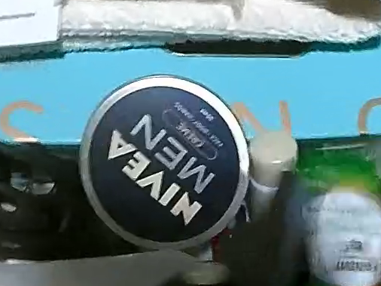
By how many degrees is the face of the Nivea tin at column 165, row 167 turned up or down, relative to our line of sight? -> Down by 6°.
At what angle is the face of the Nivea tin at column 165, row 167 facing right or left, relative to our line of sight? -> Right by 1°.
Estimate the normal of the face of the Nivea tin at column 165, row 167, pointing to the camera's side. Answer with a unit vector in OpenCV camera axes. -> x=0.08, y=0.05, z=-1.00
